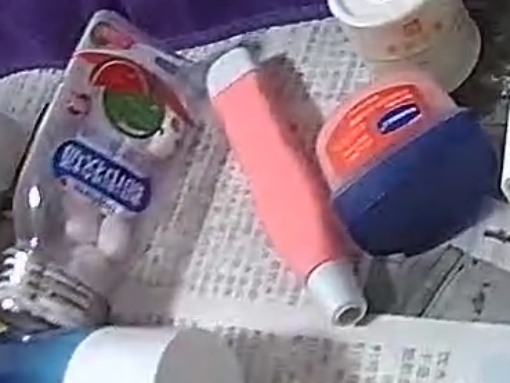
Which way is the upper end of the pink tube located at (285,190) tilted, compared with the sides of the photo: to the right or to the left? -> To the left.
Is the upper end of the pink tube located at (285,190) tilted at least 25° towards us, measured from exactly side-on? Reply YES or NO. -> NO
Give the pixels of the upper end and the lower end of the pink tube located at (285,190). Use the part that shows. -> (221,54) and (356,322)
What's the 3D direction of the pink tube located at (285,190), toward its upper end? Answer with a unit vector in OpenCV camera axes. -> [-0.33, -0.68, 0.66]
